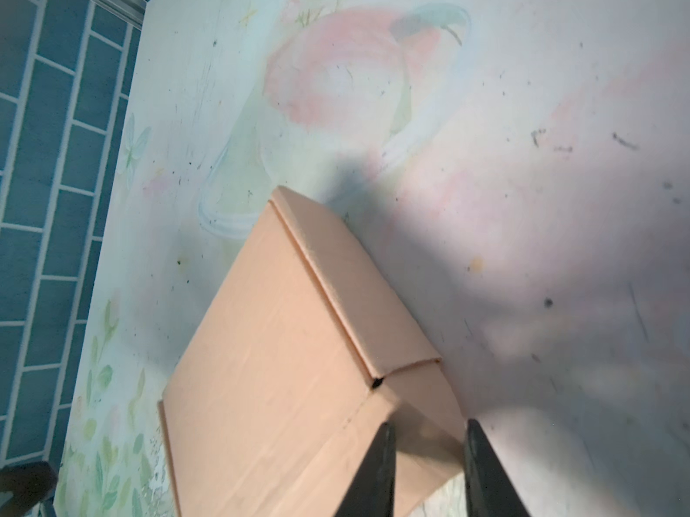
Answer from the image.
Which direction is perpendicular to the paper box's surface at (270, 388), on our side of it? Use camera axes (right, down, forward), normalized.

(-0.74, -0.14, -0.66)

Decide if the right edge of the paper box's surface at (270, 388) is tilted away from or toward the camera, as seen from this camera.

Toward.

